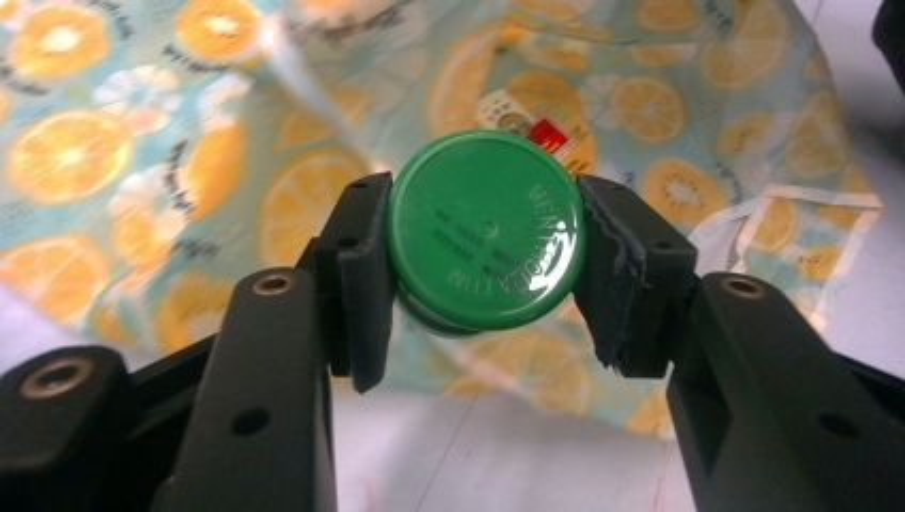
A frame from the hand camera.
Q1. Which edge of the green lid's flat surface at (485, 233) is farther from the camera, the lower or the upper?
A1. upper

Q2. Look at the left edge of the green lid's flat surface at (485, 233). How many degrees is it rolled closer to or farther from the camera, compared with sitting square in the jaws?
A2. closer by 5°

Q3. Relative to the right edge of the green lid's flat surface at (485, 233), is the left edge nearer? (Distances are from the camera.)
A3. yes

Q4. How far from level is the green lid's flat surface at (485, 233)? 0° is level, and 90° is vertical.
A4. 10°

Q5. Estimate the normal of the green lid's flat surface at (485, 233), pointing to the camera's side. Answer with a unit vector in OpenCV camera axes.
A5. x=0.09, y=-0.17, z=-0.98

